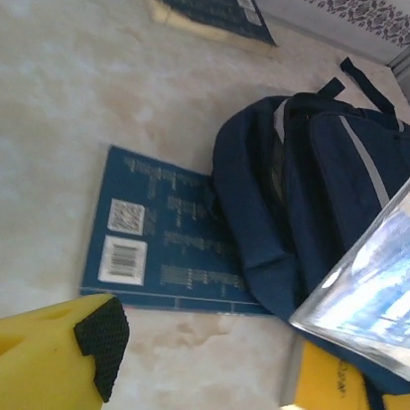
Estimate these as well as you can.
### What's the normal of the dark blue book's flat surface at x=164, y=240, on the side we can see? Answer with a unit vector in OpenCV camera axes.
x=0.44, y=-0.41, z=-0.80

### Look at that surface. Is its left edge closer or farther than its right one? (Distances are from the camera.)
Closer

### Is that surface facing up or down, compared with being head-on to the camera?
Up

